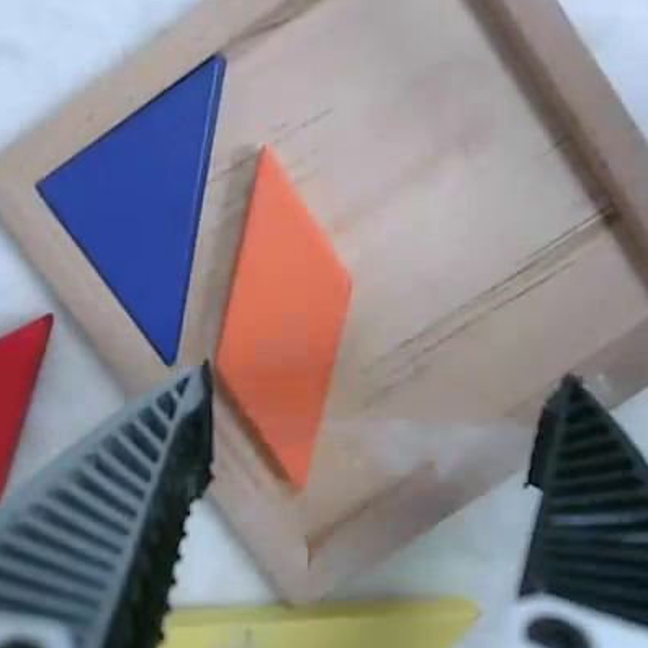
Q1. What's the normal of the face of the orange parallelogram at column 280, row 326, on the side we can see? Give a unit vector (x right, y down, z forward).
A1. (0.13, 0.17, -0.98)

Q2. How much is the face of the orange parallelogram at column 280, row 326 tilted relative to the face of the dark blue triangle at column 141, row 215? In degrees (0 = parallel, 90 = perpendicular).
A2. 3 degrees.

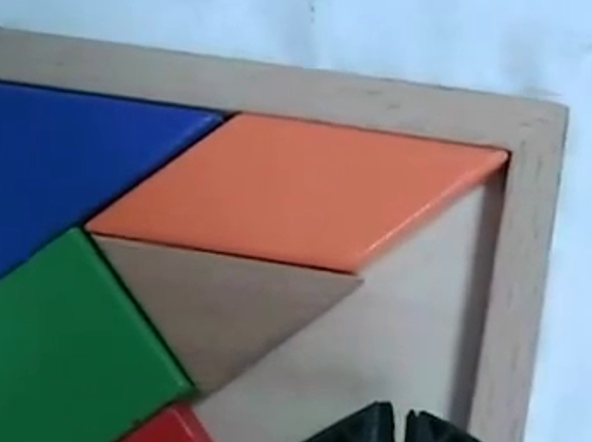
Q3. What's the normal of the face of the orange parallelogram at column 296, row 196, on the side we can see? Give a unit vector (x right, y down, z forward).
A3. (-0.12, -0.24, -0.96)

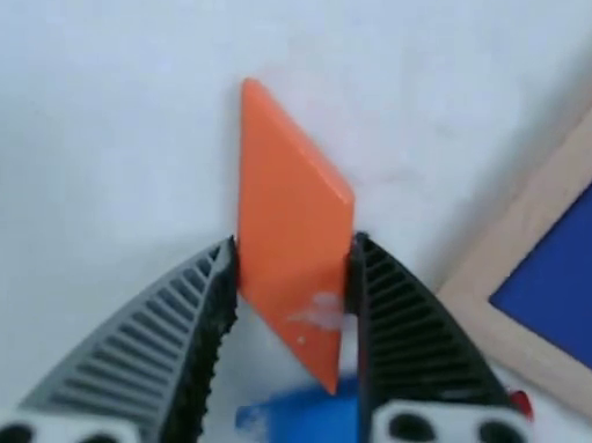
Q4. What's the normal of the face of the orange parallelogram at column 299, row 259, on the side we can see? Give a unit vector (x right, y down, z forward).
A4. (-0.18, 0.37, -0.91)

